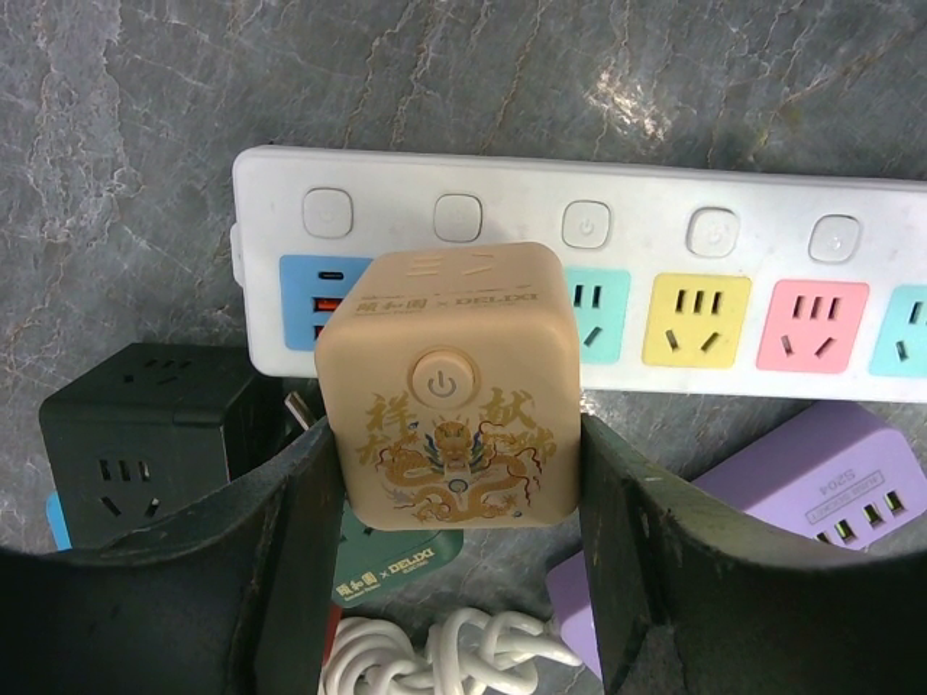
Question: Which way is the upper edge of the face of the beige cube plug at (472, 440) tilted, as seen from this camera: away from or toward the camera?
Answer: Toward the camera.

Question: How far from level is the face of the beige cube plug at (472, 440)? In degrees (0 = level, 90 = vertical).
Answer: 6°.

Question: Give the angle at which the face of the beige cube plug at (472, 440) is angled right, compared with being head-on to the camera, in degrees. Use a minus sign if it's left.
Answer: -5

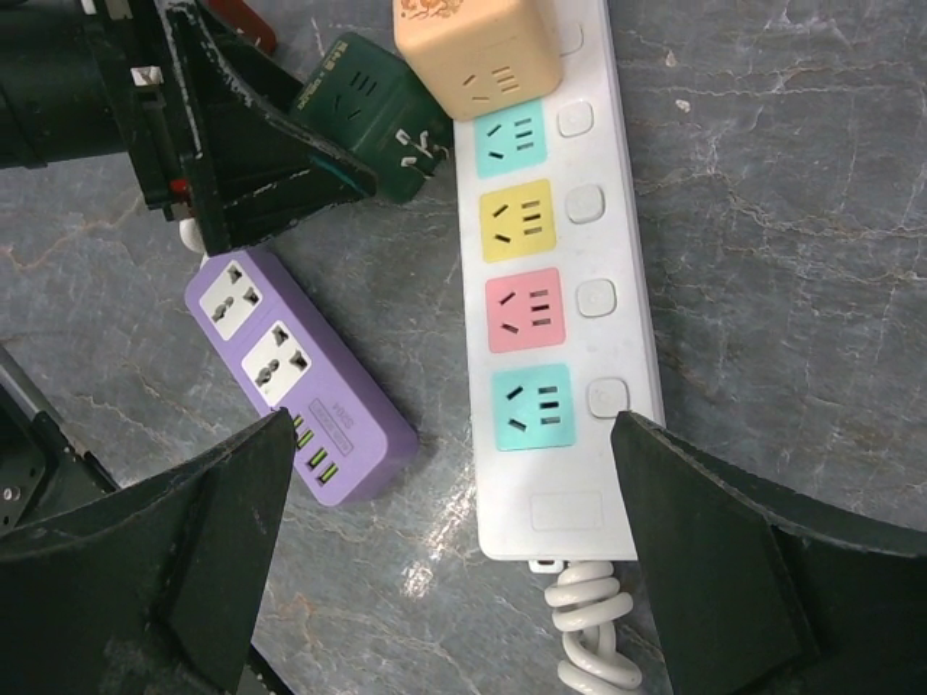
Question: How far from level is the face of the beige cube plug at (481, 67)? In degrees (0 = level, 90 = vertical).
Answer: 88°.

